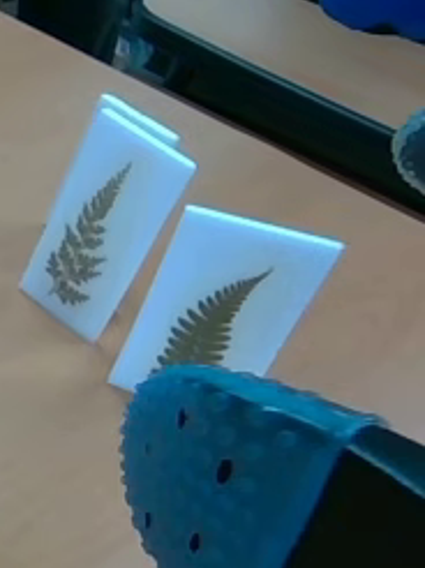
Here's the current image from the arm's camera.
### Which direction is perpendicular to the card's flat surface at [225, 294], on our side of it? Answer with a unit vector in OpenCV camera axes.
[-0.14, 0.48, -0.87]

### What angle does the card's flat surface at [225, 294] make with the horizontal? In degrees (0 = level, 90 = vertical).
88°

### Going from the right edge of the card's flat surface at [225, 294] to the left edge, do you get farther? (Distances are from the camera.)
yes

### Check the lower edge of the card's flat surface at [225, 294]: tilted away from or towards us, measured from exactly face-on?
away

